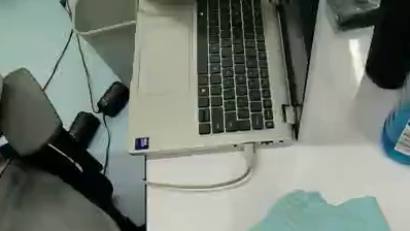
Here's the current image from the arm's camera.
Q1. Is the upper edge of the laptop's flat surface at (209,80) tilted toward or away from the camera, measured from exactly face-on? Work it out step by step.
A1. Normal (right, down, forward): [-0.26, -0.64, -0.72]
Result: Away from the camera

